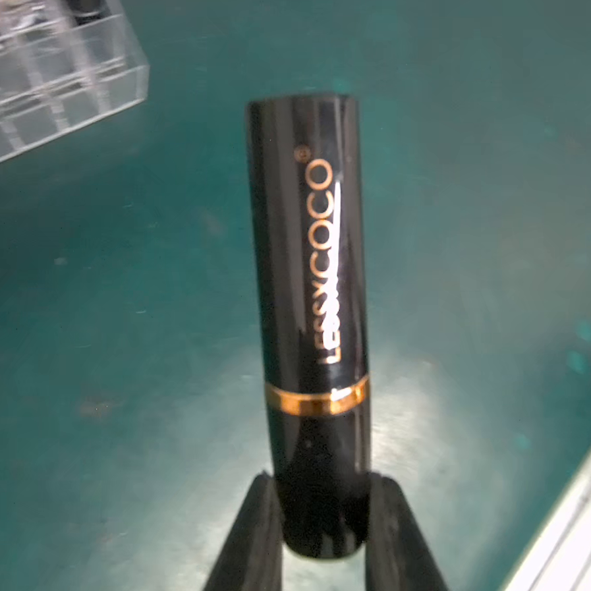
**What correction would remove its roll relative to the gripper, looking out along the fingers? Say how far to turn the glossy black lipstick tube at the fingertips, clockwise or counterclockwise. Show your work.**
Ends: upper column 298, row 95; lower column 329, row 558
Axis, lower to upper (right, down, forward): x=-0.08, y=-0.97, z=-0.23
Fingers: x=0.06, y=-0.53, z=0.85
Result: Turn it 4° clockwise

